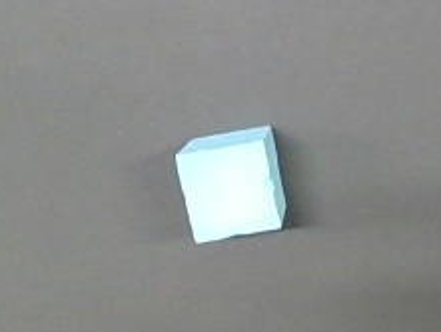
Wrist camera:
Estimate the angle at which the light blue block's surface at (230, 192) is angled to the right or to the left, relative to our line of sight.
9° left
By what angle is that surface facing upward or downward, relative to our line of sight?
15° down
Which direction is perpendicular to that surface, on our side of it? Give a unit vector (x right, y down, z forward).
(-0.16, 0.22, -0.96)
